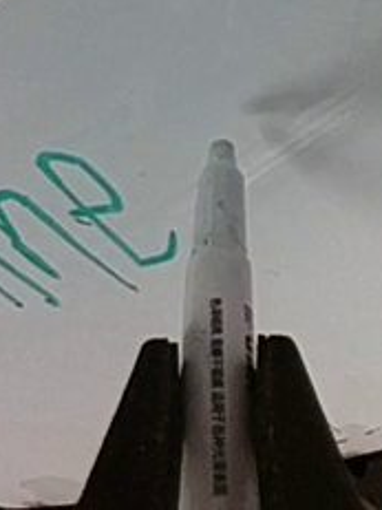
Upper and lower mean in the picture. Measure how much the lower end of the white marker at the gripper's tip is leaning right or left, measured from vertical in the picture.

1° left

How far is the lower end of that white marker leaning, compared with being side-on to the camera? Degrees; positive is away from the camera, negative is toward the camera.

-53

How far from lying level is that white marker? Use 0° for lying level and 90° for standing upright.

28°

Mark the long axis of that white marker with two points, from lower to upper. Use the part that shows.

(x=214, y=509) and (x=222, y=142)

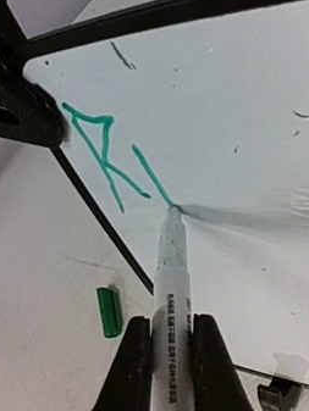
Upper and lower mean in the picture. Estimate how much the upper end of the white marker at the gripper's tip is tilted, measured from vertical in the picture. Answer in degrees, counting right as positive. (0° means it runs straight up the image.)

0

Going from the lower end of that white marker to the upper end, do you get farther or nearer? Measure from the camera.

farther

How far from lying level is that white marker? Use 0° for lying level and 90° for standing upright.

25°

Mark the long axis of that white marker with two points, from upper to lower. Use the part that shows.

(x=172, y=206) and (x=172, y=410)

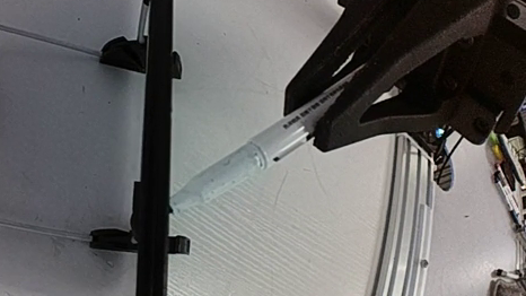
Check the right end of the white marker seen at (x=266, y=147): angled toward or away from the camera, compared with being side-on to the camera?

away

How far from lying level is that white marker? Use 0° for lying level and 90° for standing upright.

24°

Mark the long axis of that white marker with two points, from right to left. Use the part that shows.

(x=356, y=79) and (x=172, y=211)

